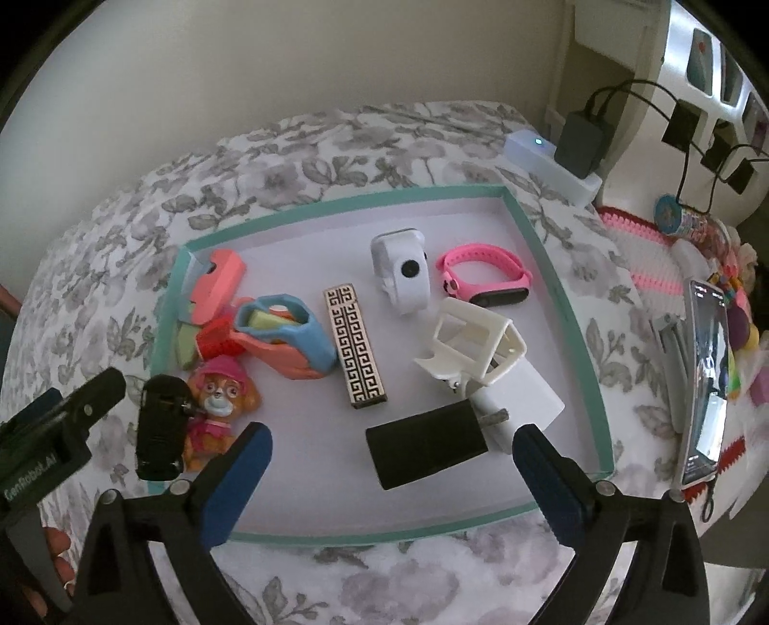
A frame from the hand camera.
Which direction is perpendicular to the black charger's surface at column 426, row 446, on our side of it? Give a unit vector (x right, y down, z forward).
(-0.15, -0.40, -0.91)
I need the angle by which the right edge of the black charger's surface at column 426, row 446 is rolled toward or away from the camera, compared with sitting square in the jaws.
Toward by 8 degrees
